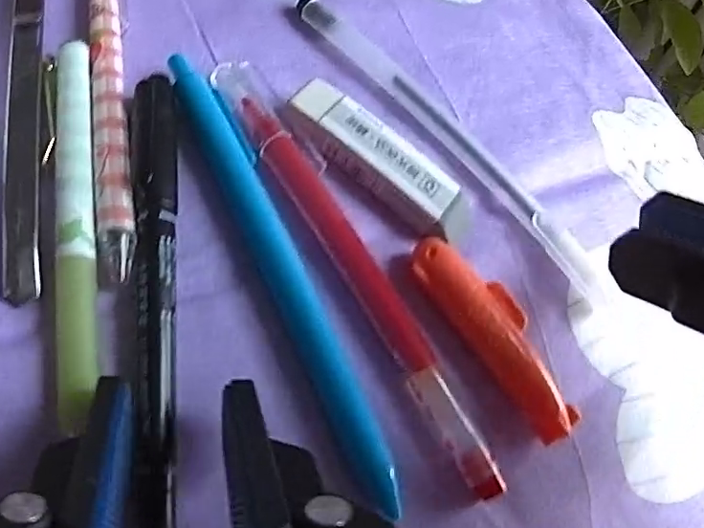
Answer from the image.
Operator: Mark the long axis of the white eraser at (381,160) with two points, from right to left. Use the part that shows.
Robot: (464,230) and (295,94)
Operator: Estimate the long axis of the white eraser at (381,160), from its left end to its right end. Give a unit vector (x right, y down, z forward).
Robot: x=0.76, y=0.64, z=-0.01
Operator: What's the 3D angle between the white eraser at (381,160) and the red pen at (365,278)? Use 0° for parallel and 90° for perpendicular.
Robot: 20°
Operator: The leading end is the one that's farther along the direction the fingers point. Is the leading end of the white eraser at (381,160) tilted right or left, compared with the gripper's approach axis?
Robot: left
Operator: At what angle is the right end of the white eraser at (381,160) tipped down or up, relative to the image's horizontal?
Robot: 39° down
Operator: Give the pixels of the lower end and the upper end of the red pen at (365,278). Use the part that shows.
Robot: (491,500) and (221,64)
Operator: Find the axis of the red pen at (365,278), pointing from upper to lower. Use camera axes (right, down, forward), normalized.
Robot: x=0.53, y=0.83, z=-0.19
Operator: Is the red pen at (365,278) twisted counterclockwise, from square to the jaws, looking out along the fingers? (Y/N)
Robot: Y
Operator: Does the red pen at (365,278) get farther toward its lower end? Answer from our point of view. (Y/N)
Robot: N
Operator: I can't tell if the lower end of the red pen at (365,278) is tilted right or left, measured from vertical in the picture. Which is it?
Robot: right
